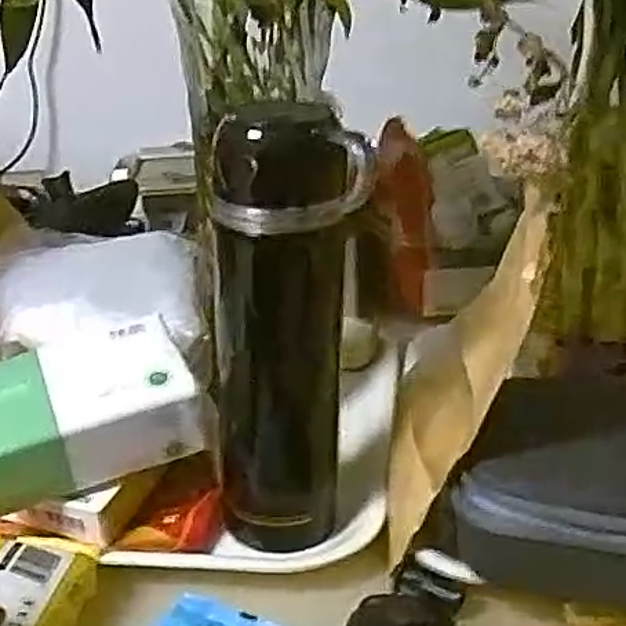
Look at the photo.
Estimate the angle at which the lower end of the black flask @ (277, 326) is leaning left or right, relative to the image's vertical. 1° left
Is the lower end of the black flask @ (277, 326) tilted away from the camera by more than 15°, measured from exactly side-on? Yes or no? Yes
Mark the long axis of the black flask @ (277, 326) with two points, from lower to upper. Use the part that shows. (272, 555) and (284, 99)
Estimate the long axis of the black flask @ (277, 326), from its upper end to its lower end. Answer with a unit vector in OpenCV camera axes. [-0.04, 0.90, 0.43]
